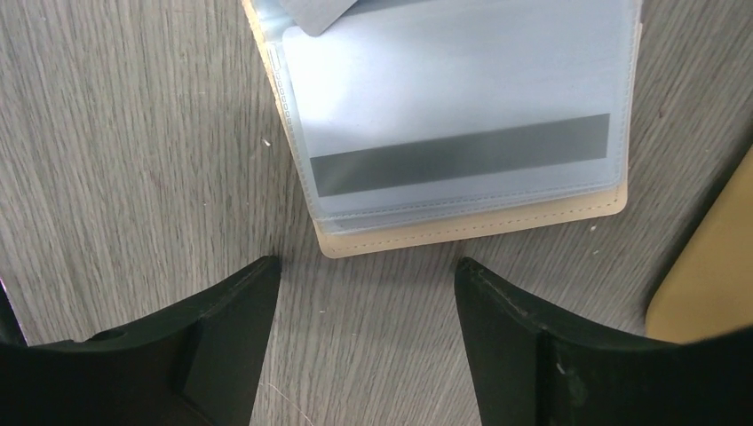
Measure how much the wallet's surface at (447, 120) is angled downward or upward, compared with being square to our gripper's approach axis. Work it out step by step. Normal (right, down, forward): x=-0.03, y=0.48, z=-0.88
Fingers: x=-0.01, y=-0.76, z=0.65
Result: 21° upward.
